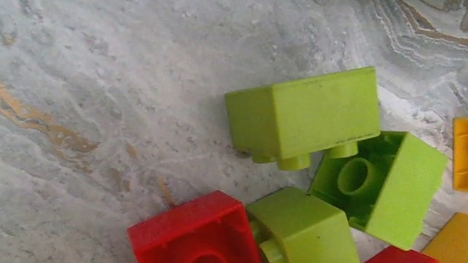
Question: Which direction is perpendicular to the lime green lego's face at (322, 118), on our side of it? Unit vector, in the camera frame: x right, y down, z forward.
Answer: (0.38, 0.05, -0.92)

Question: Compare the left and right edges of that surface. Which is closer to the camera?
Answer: The left edge

